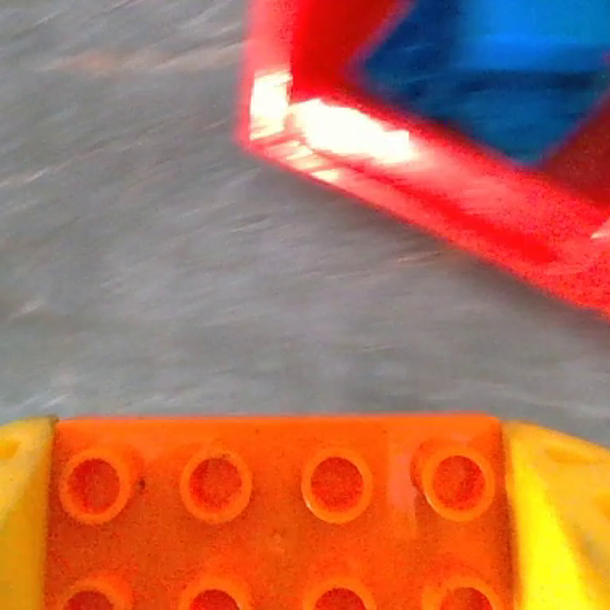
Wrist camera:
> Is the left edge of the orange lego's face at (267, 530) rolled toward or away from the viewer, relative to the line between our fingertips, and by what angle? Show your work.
Normal (right, down, forward): x=0.02, y=-0.10, z=-0.99
Line between the fingertips: x=1.00, y=0.00, z=0.03
Result: away by 1°
